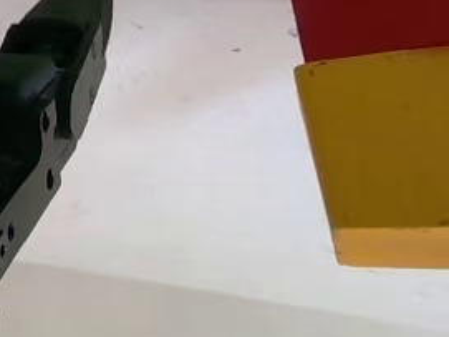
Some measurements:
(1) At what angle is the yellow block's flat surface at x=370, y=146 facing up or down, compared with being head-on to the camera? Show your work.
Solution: Normal (right, down, forward): [-0.20, -0.29, -0.94]
Result: 19° up
